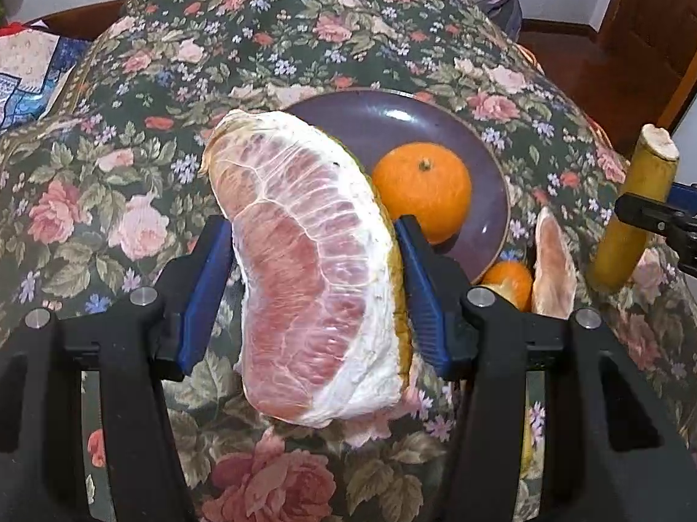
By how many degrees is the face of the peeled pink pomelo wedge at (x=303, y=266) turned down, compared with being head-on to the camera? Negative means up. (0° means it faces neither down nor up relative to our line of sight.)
-14
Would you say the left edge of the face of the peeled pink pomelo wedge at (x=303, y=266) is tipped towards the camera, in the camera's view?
no
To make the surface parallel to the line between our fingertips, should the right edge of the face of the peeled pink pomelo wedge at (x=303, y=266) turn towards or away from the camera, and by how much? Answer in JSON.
{"turn": "away", "degrees": 22}
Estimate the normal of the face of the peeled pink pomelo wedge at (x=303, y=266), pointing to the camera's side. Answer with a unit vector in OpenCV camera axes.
[-0.29, -0.23, -0.93]
